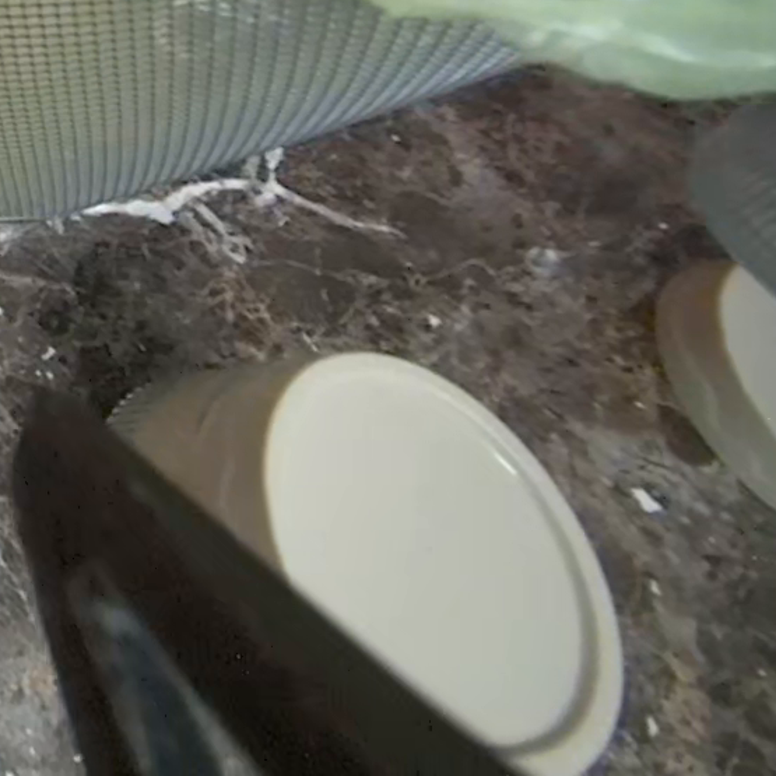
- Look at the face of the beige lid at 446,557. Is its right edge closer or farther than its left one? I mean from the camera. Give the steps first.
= Normal (right, down, forward): [0.68, -0.19, -0.71]
Result: Farther.
